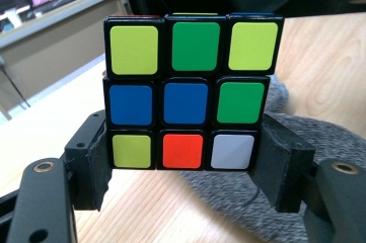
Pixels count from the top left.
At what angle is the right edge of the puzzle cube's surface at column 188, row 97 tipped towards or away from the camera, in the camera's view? 5° away from the camera
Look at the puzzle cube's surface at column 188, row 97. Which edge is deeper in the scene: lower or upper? the lower edge
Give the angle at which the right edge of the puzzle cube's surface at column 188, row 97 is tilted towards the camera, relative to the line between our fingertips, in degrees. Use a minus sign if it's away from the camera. 3
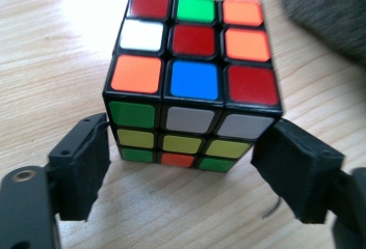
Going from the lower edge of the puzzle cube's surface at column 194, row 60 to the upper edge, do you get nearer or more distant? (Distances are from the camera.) more distant
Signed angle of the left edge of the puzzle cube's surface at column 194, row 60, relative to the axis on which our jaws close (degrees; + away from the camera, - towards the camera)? -1
